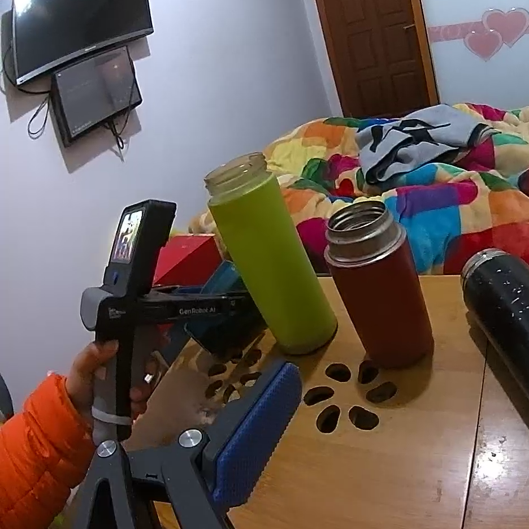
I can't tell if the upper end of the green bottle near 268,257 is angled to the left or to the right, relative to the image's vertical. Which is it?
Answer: Left
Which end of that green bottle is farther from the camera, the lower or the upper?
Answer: Lower
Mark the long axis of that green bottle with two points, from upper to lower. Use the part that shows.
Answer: 229,161 and 316,349
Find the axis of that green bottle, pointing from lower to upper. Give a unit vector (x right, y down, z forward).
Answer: [-0.41, -0.82, -0.40]
